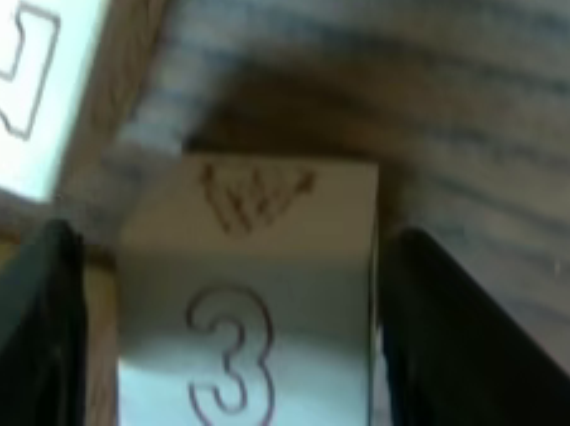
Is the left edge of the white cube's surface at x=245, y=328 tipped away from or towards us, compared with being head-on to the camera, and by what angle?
6° away from us
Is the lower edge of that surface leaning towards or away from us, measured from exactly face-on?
away from us
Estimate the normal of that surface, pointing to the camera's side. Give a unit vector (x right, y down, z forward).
x=-0.05, y=0.33, z=-0.94
